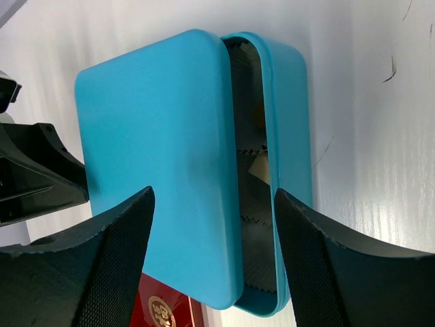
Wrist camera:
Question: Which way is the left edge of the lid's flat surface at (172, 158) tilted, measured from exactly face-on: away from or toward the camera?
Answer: Away.

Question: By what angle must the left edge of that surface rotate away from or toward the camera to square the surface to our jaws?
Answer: Turn it 38° toward the camera.

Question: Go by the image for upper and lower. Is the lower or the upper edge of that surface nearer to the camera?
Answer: Upper.

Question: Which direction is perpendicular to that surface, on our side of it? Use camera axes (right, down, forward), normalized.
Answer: x=-0.61, y=0.17, z=-0.77

